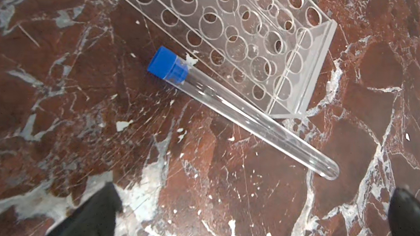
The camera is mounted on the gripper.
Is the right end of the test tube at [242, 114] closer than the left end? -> no
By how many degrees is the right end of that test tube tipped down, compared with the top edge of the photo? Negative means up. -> 33
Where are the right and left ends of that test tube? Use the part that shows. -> [337, 176] and [153, 56]
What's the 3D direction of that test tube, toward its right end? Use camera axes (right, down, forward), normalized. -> (0.80, 0.46, 0.39)
